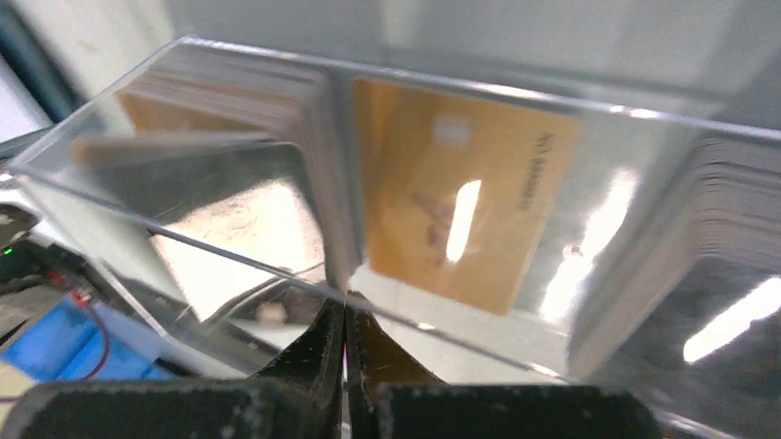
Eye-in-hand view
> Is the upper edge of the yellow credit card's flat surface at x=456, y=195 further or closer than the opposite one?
closer
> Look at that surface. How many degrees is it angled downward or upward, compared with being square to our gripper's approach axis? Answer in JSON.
{"direction": "down", "degrees": 4}
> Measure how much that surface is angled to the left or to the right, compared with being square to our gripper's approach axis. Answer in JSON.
{"direction": "left", "degrees": 26}
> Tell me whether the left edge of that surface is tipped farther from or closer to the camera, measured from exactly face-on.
farther
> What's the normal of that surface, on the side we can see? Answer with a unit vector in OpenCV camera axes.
x=-0.38, y=0.70, z=-0.61
